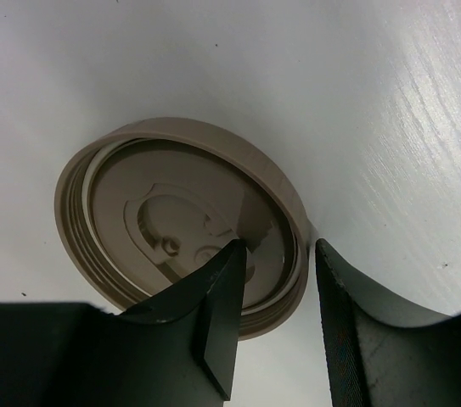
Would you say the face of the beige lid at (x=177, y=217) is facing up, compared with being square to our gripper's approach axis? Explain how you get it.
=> Normal (right, down, forward): [-0.27, 0.53, -0.80]
Fingers: [0.10, -0.76, 0.64]
Result: yes
